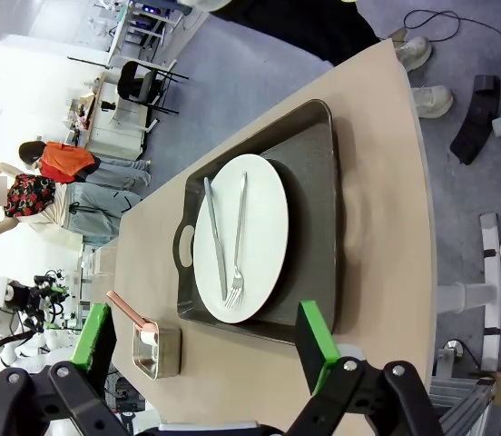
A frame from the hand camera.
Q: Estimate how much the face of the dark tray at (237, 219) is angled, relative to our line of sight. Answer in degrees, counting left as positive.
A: 51
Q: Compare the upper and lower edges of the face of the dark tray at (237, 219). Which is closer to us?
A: the lower edge
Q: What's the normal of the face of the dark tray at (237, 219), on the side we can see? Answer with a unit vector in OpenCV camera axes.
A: x=-0.74, y=-0.18, z=-0.64
